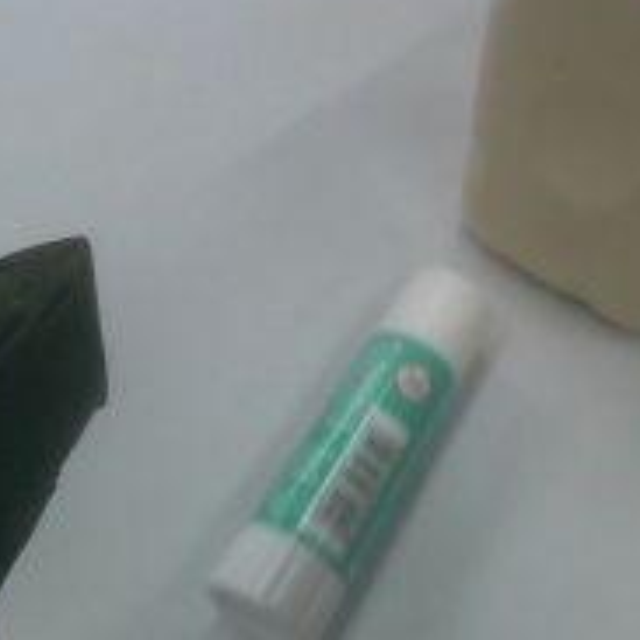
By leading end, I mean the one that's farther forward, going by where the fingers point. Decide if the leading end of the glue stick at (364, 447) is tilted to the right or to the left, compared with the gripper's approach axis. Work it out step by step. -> Ends: upper (462, 278); lower (253, 636)
Axis, lower to upper (right, down, forward): x=0.50, y=-0.69, z=0.52
Fingers: x=0.06, y=-0.44, z=0.90
Result: Right.
